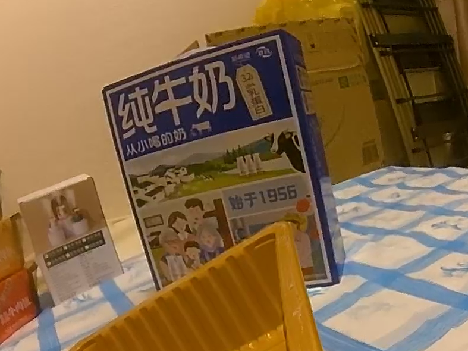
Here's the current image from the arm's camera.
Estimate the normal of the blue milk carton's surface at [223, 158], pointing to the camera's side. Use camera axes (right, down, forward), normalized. (-0.31, 0.16, -0.94)
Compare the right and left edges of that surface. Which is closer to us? The right edge.
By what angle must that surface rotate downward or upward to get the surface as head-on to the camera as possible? Turn it upward by 8 degrees.
